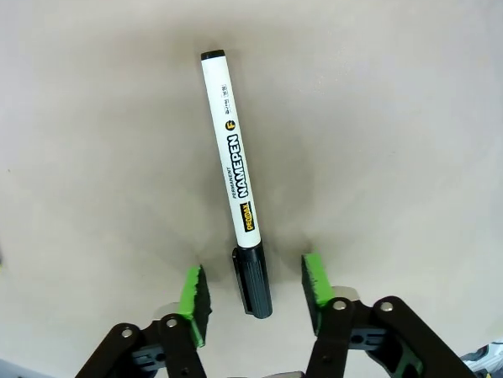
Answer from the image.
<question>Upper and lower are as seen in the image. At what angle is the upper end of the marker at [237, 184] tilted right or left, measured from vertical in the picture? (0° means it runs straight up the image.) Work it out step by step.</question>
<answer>Ends: upper [213, 51]; lower [260, 318]
Result: Left by 10 degrees.</answer>
